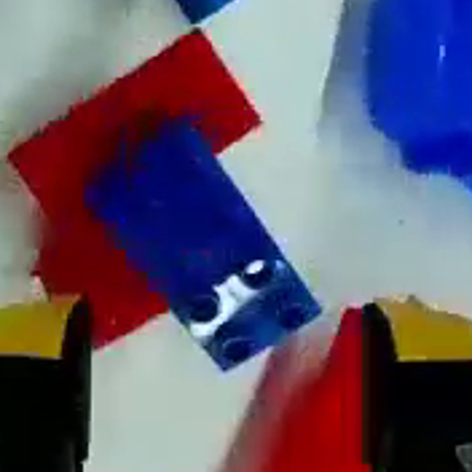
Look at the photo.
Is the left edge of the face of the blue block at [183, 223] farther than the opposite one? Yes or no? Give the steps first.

Normal (right, down, forward): x=-0.11, y=0.06, z=-0.99
Result: yes

